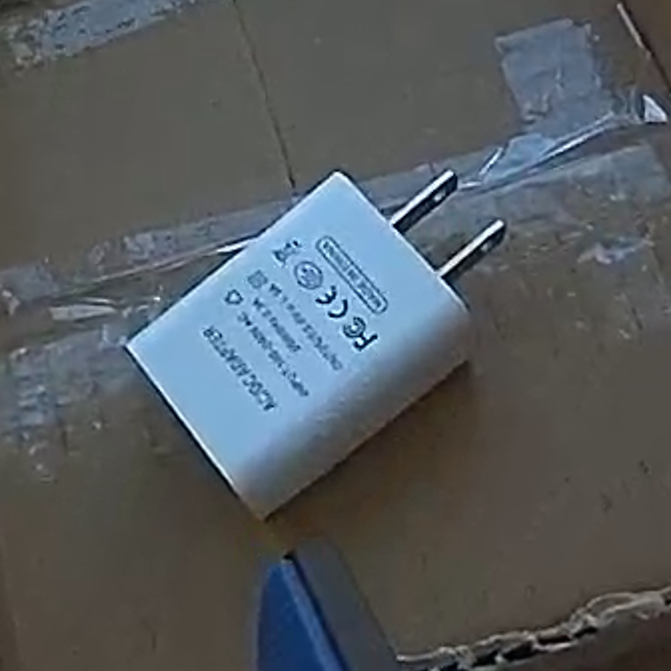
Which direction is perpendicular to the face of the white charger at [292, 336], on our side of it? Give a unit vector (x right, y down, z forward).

[-0.13, -0.32, -0.94]

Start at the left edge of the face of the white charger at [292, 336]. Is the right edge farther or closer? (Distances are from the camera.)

closer

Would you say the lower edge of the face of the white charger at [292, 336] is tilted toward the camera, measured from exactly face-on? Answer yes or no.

yes

